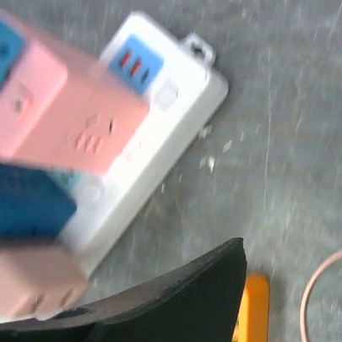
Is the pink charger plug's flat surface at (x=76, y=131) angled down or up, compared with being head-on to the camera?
Down
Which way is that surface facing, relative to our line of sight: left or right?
Right
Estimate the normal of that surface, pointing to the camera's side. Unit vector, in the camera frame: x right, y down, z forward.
[0.60, 0.60, -0.53]
